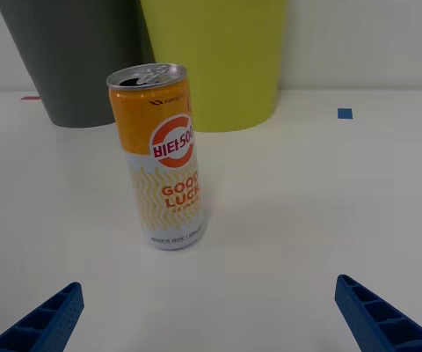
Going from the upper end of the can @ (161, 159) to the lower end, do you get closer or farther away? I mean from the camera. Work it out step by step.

Ends: lower (177, 248); upper (145, 64)
Axis, upper to lower (right, down, forward): [0.07, 0.85, 0.53]
Result: farther away

